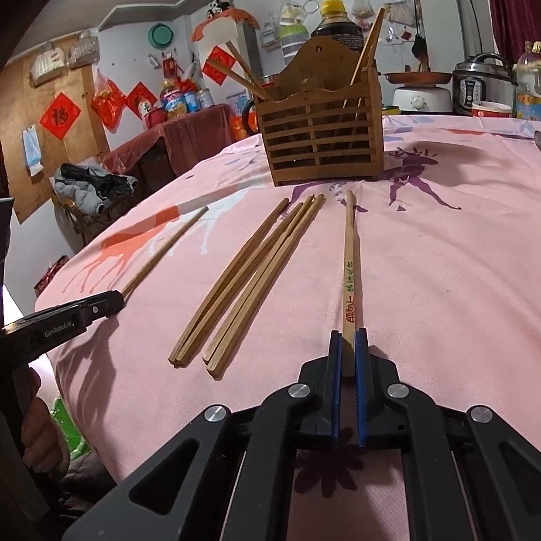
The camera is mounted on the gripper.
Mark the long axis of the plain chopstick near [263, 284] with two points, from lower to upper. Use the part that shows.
[211, 375] and [323, 195]

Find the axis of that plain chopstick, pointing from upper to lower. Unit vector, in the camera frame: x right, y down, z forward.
x=-0.42, y=0.63, z=-0.65

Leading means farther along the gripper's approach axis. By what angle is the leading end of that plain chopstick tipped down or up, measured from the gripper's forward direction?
up by 25°

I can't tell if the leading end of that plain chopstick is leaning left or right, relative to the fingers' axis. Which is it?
right

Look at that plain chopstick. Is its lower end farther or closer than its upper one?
closer

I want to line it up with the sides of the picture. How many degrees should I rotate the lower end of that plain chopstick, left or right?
turn it right by 32°

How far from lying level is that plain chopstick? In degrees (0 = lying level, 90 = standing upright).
1°

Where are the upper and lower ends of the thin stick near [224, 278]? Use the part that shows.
[288, 199] and [169, 361]

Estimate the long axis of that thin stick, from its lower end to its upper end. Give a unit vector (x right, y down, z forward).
x=0.39, y=-0.62, z=0.68

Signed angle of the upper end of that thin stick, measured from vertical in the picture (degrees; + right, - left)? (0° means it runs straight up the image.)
36

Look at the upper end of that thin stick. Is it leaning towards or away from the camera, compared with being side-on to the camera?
away

